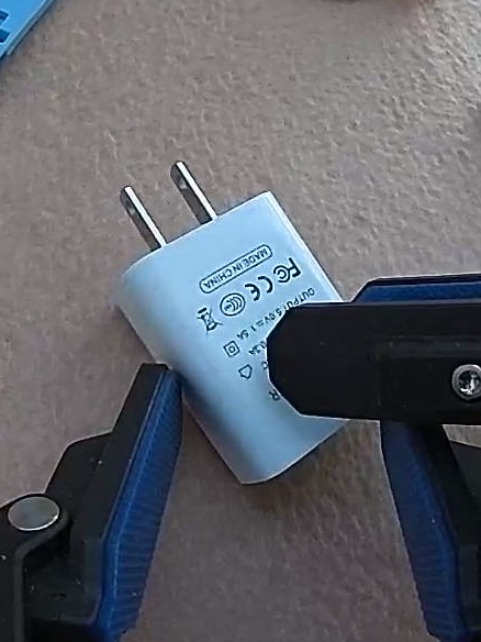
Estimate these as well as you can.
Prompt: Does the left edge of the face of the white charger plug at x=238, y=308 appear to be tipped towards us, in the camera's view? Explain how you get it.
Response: Normal (right, down, forward): (0.27, -0.25, -0.93)
Result: Yep

